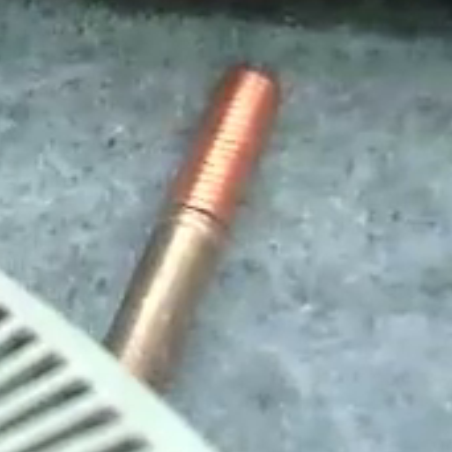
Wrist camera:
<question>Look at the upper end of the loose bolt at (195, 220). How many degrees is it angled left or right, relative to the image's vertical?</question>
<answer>Right by 24°.</answer>
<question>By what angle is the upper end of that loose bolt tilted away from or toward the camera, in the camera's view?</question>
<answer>Away from the camera by 26°.</answer>
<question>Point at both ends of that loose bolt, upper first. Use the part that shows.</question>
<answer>(261, 69) and (129, 373)</answer>
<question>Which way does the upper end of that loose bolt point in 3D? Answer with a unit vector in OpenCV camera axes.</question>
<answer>[0.36, -0.83, 0.43]</answer>
